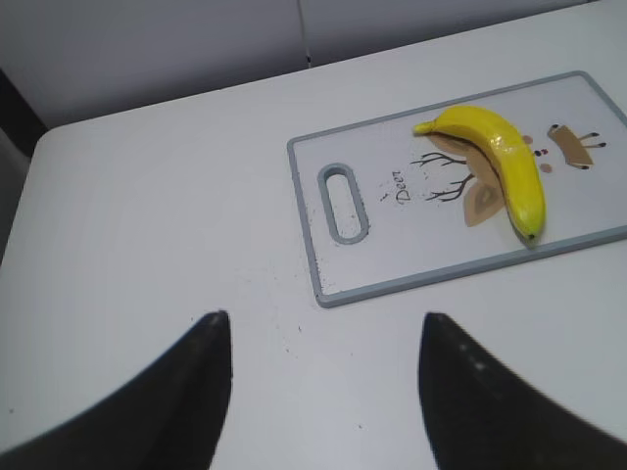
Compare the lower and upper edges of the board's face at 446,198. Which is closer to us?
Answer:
the lower edge
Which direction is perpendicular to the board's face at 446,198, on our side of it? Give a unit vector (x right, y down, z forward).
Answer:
(-0.19, -0.56, -0.81)
